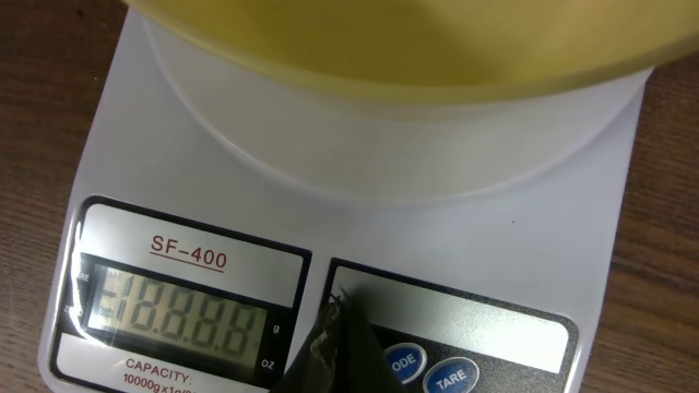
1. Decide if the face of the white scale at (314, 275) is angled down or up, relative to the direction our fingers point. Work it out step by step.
Normal (right, down, forward): (-0.06, 0.00, -1.00)
Fingers: (0.00, -0.44, 0.90)
Result: Up
